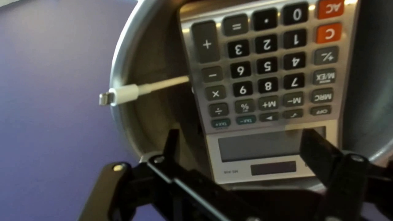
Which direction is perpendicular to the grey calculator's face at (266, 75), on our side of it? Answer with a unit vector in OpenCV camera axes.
[-0.03, 0.51, -0.86]
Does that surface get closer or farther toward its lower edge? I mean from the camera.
farther
